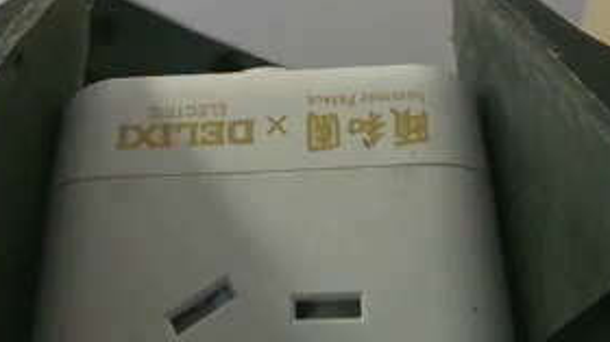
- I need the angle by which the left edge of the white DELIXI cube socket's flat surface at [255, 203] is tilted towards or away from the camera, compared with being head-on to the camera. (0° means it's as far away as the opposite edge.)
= Away by 3 degrees.
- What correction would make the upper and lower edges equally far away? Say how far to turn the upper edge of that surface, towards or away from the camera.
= Turn it towards the camera by 5 degrees.
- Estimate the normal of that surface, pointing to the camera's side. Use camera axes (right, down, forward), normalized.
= [-0.01, -0.12, -0.99]
